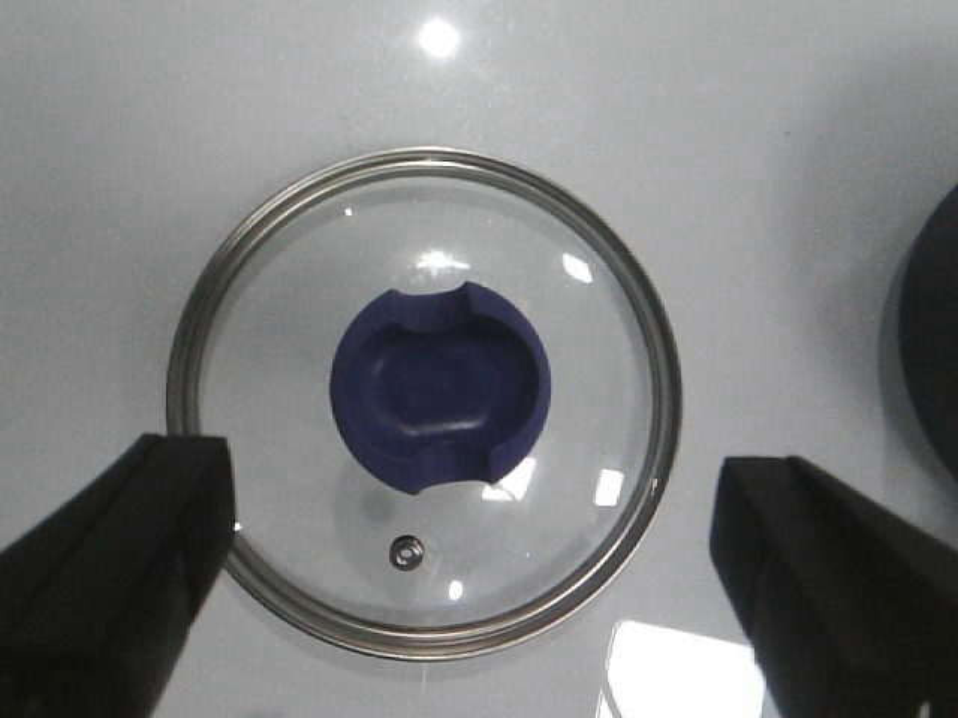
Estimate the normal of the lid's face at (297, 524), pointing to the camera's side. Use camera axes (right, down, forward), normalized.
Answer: [0.09, -0.09, -0.99]
